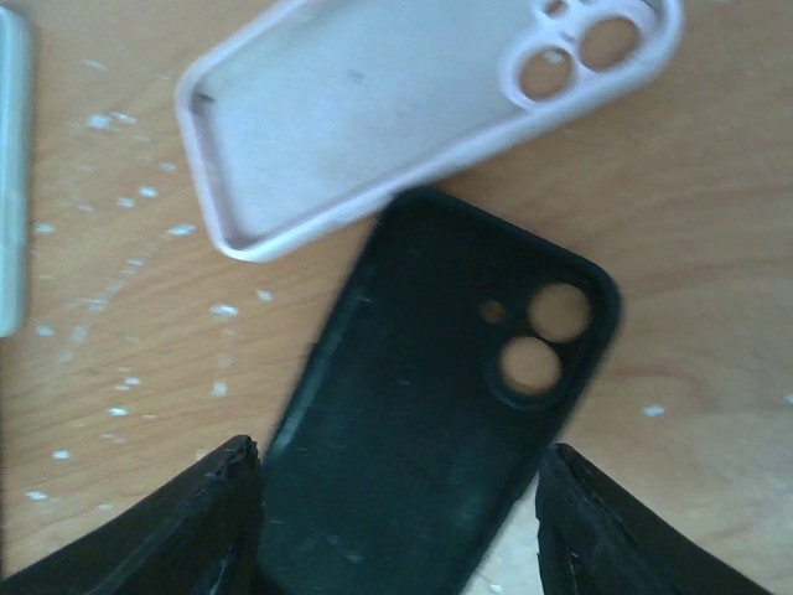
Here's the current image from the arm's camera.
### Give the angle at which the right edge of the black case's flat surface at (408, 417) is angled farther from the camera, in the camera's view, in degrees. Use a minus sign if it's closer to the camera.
-19

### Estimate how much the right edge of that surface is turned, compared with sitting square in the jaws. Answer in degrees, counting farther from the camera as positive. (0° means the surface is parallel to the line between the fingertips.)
-19

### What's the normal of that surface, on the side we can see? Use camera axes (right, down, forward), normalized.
(-0.34, 0.00, -0.94)

